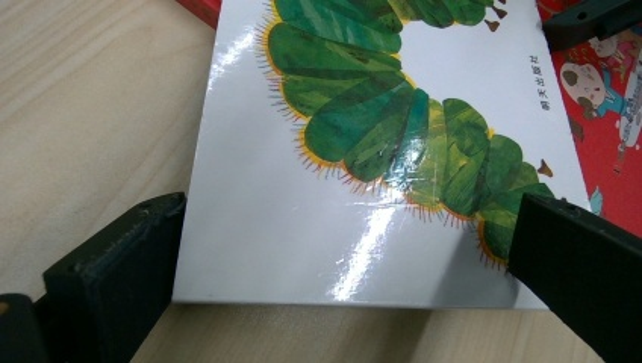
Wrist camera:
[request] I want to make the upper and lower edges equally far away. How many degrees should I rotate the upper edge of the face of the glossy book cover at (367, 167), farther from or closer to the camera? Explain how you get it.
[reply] Normal (right, down, forward): [0.21, -0.32, -0.92]
Result: turn it closer to the camera by 22 deg
